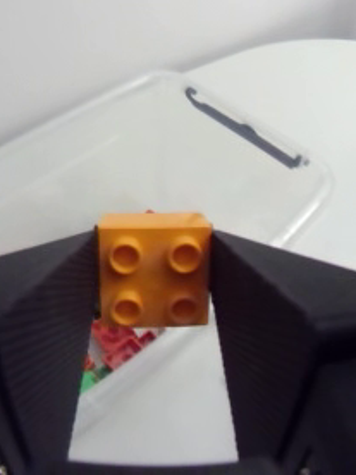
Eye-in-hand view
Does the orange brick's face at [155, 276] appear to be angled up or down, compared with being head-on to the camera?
down
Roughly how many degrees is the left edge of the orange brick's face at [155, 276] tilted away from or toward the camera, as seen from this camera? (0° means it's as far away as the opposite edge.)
1 degree toward the camera
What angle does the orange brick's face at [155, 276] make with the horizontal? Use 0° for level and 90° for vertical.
48 degrees
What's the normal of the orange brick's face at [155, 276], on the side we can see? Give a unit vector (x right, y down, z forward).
x=0.08, y=0.25, z=-0.96
